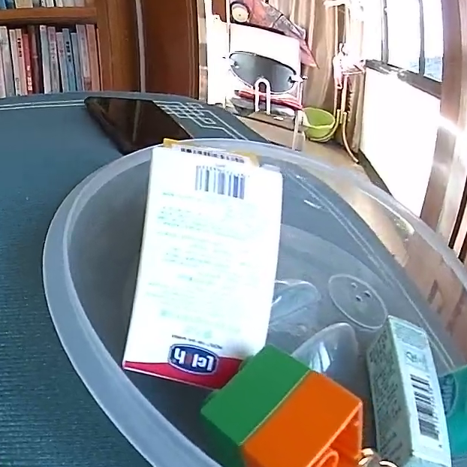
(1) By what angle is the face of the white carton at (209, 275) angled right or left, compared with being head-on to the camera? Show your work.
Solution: Normal (right, down, forward): [0.15, -0.16, -0.97]
Result: 6 deg right
